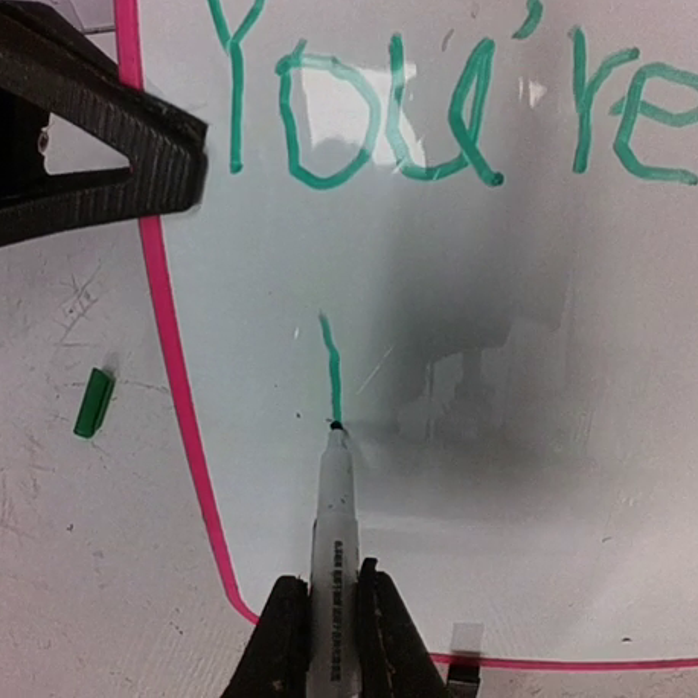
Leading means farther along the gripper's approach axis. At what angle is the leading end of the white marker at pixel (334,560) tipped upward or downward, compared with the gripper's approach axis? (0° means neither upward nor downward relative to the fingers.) 3° down.
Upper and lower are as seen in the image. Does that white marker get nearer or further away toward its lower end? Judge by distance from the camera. Nearer.
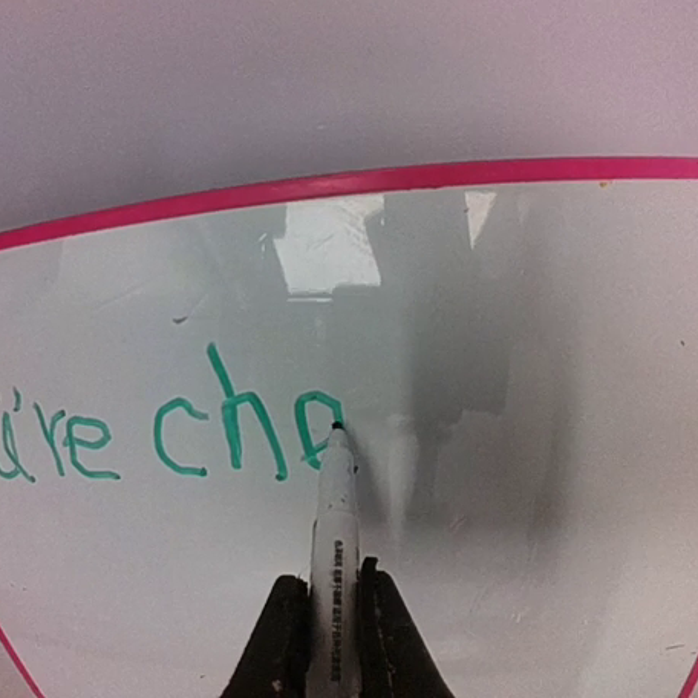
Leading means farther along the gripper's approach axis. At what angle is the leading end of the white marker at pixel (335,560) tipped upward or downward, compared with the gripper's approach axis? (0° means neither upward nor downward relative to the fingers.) 10° down.
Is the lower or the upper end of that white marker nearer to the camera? Lower.
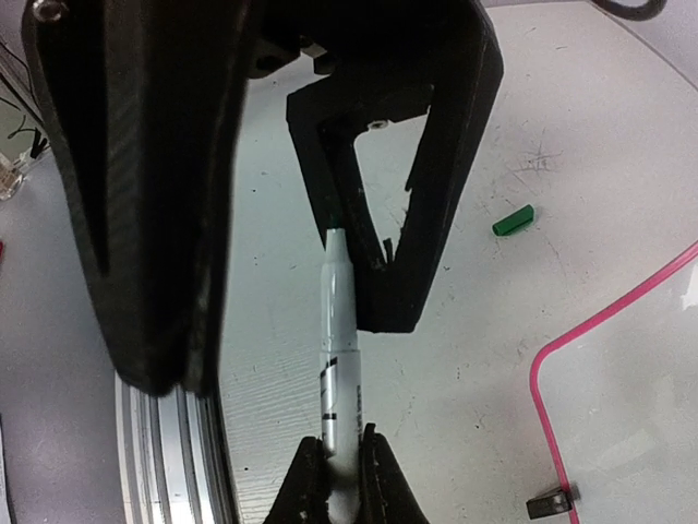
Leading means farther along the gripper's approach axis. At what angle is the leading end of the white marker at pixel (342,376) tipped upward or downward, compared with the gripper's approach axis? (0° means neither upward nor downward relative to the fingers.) 49° up.
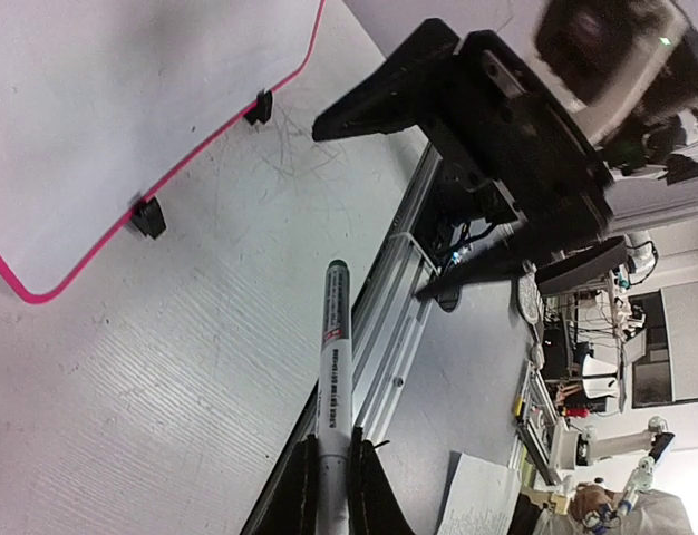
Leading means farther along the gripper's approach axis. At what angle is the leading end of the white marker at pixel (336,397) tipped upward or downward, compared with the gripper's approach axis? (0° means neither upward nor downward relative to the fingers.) 7° up.
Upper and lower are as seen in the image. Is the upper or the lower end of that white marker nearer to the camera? Lower.
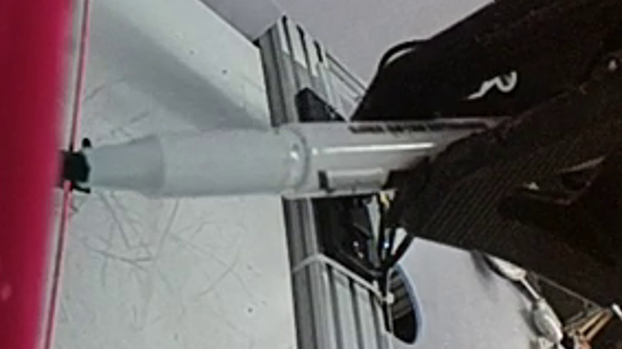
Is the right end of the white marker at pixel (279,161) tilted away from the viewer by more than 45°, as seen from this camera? No.
